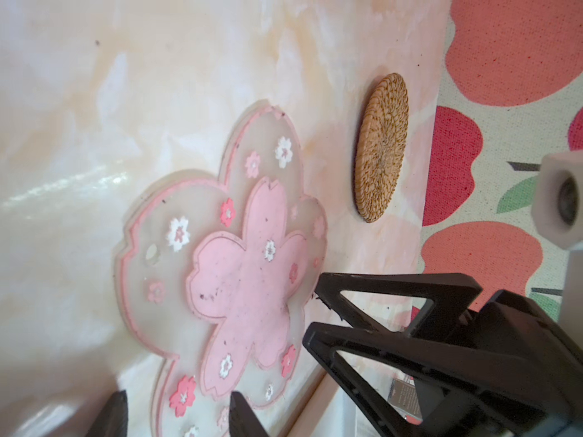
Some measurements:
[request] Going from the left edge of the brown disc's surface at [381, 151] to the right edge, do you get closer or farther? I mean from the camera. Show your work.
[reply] Normal (right, down, forward): x=0.88, y=0.15, z=-0.46
Result: Farther
